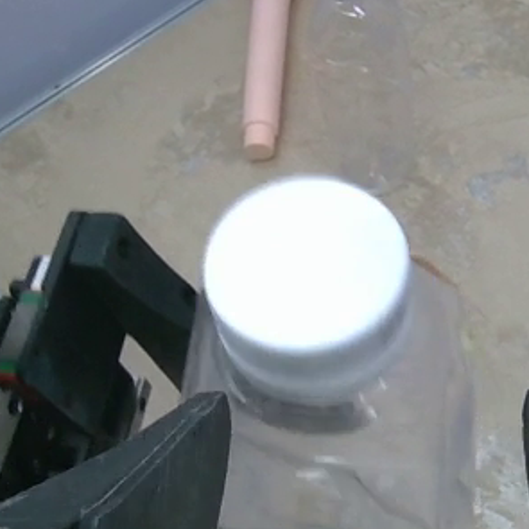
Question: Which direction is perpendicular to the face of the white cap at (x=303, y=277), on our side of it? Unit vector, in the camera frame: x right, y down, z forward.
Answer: (-0.10, -0.48, -0.87)

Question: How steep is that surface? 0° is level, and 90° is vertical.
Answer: 8 deg.

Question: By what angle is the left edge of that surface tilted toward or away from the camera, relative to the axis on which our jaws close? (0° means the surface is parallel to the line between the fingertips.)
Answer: 3 deg toward.

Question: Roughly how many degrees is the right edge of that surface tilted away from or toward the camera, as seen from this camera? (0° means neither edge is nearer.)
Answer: 3 deg toward.

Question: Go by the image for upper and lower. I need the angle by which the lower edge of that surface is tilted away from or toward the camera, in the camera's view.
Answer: 27 deg toward.

